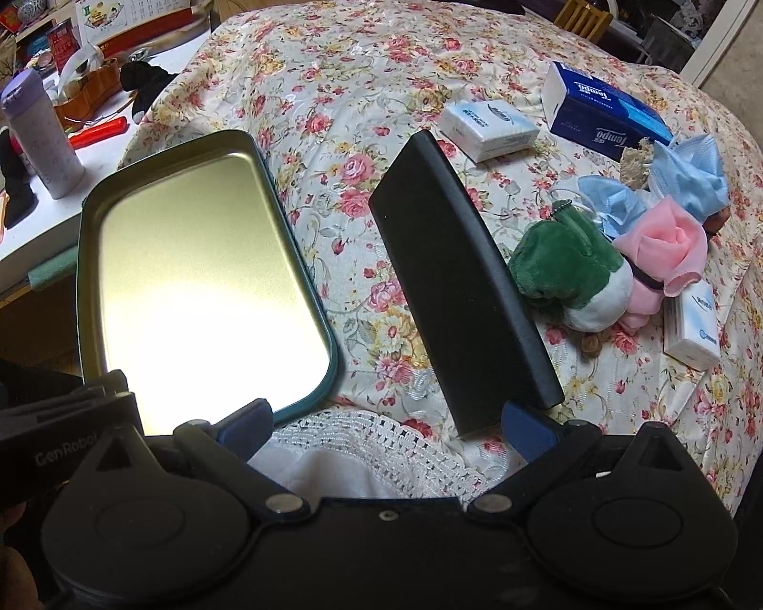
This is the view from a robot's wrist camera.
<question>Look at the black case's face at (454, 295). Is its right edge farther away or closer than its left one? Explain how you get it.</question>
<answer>Normal (right, down, forward): x=-0.83, y=0.13, z=-0.54
Result: closer</answer>
